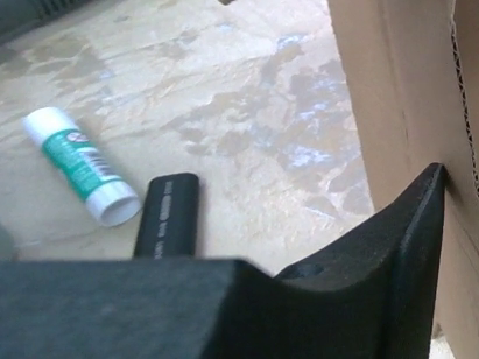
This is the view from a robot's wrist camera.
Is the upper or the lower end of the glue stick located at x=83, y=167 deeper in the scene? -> Upper
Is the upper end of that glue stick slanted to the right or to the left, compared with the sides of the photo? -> Left
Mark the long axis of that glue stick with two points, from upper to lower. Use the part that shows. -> x=36, y=110 and x=126, y=220
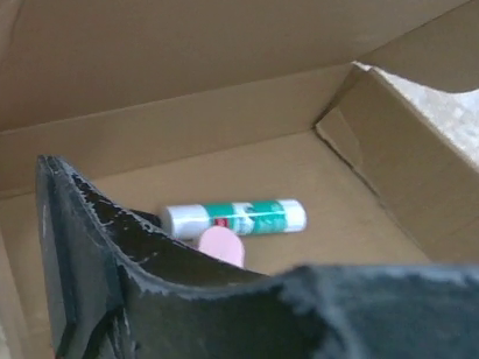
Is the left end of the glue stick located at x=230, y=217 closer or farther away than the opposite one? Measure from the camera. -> Closer
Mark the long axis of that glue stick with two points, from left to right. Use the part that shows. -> x=161, y=219 and x=305, y=216
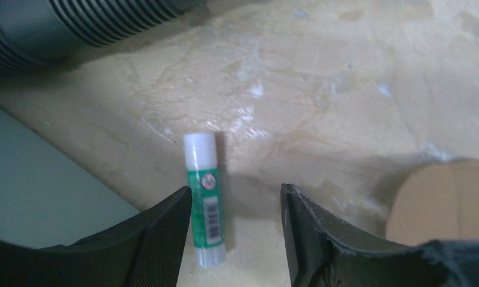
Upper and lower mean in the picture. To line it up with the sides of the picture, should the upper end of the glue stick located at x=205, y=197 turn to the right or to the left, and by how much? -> Turn it right by 6 degrees
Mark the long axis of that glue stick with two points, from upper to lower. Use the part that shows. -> x=198, y=133 and x=213, y=266
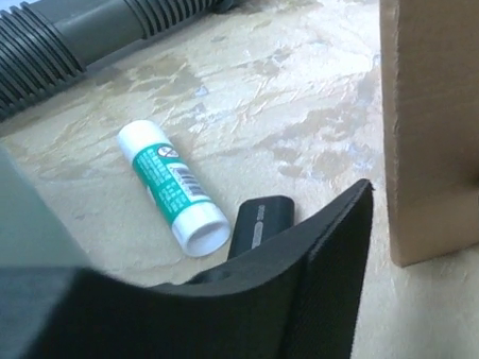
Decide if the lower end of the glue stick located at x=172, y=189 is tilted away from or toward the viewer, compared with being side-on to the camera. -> Toward
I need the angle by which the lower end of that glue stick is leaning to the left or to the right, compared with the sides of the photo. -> Right by 33 degrees
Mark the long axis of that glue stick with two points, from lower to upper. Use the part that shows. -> x=213, y=251 and x=129, y=123
